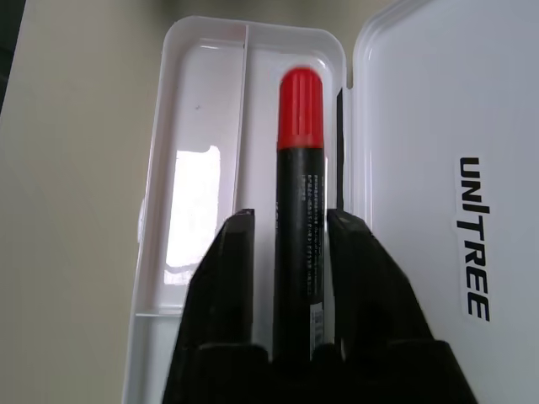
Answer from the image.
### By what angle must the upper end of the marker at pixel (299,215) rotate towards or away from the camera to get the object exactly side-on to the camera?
turn it 2° towards the camera

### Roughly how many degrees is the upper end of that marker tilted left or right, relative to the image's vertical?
0°

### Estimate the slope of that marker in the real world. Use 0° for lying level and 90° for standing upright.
7°

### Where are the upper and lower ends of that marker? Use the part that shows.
(298,67) and (299,369)

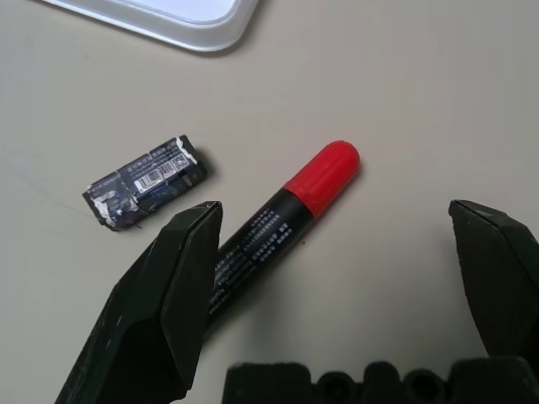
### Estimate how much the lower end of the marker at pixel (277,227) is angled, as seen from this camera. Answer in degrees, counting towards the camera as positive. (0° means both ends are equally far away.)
12

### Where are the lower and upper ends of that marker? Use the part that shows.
(196,313) and (352,145)

